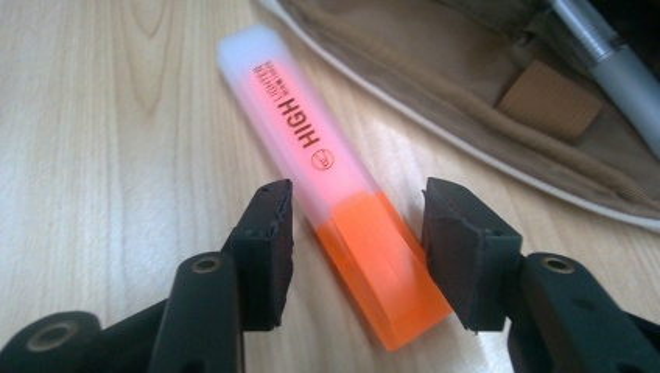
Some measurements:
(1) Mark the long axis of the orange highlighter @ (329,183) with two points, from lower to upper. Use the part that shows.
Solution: (423,333) and (236,32)
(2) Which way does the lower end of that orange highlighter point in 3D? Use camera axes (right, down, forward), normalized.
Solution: (0.49, 0.80, -0.34)
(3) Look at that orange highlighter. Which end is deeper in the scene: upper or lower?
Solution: Upper.
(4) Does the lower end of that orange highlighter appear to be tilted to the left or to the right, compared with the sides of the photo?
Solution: Right.
